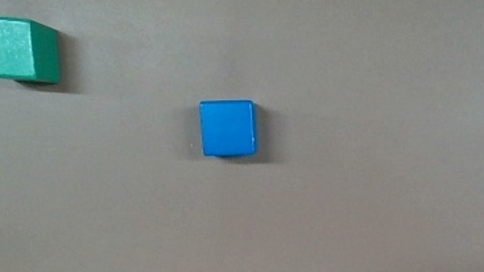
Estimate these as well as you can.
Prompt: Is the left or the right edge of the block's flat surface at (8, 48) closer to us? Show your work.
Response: Normal (right, down, forward): (-0.11, 0.03, -0.99)
Result: Right

